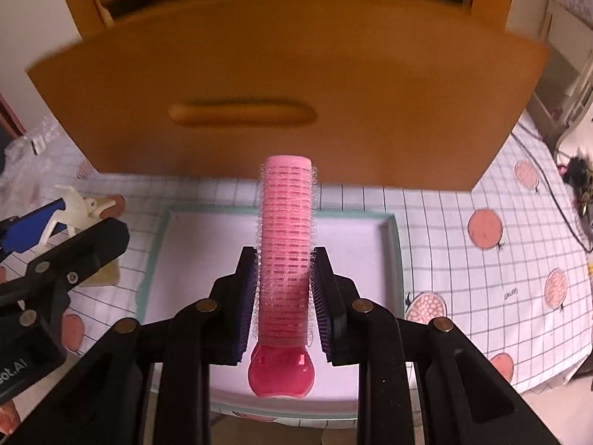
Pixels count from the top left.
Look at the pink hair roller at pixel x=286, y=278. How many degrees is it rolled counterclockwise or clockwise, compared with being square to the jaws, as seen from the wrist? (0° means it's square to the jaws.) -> 2 degrees clockwise
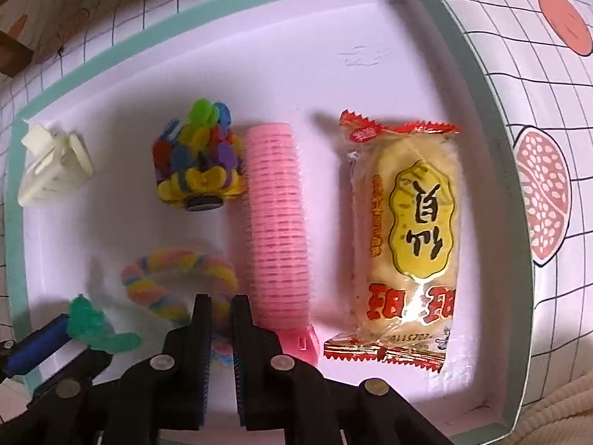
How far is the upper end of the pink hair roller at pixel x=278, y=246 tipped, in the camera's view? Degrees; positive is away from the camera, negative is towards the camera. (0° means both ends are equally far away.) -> 4
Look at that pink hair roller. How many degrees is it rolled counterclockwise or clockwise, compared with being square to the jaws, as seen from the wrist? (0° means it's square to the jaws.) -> 6 degrees counterclockwise
